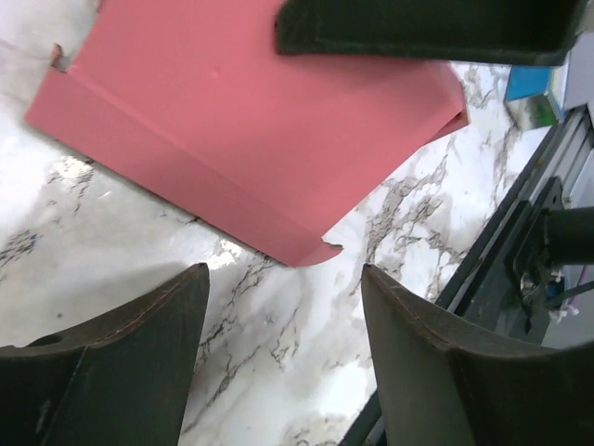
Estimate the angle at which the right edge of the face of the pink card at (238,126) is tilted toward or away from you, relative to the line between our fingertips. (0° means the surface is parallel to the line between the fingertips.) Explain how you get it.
Normal (right, down, forward): (0.14, 0.63, -0.76)
Line between the fingertips: (1.00, 0.00, -0.01)
Result: away from me by 8 deg

